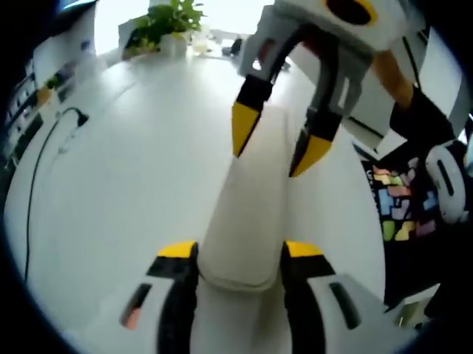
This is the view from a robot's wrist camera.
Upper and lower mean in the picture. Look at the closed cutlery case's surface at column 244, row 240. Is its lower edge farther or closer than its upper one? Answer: Closer
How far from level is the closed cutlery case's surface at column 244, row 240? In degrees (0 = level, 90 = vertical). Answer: 1°
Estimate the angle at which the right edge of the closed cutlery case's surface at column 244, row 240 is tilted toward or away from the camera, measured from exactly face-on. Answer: Away by 8°
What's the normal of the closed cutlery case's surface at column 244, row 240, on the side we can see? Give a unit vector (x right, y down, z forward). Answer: x=0.09, y=-0.58, z=-0.81
